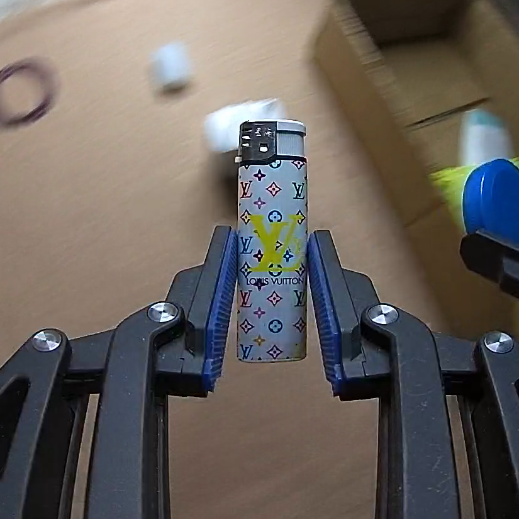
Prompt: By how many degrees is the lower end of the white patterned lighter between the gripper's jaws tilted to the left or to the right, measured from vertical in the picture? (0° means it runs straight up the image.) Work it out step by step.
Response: Ends: lower x=272, y=363; upper x=275, y=119
Result: 1 degree to the left

